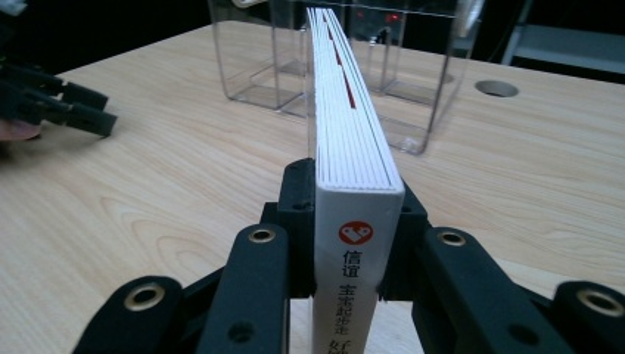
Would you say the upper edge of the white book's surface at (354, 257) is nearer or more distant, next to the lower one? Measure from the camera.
Nearer
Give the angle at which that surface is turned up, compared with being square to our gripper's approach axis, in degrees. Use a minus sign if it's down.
-14
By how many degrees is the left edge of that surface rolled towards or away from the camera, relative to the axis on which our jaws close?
1° away from the camera
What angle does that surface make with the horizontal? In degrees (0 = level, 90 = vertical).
82°
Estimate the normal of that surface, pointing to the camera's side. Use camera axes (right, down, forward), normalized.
[-0.01, 0.53, -0.85]
